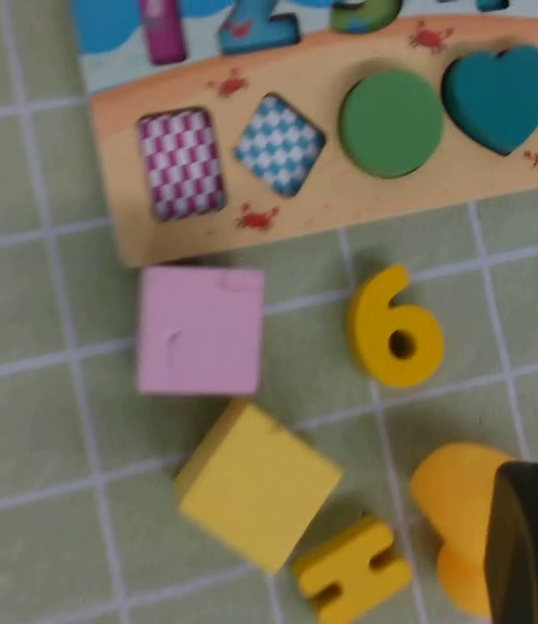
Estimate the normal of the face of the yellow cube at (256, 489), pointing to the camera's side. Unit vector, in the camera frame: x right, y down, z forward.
x=0.15, y=-0.09, z=-0.98
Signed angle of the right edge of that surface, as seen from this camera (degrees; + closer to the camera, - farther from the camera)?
-8
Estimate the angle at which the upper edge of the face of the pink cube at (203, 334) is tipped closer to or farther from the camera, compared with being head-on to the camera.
Farther by 2°.
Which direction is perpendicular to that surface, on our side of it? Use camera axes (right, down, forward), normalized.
x=0.15, y=-0.06, z=-0.99
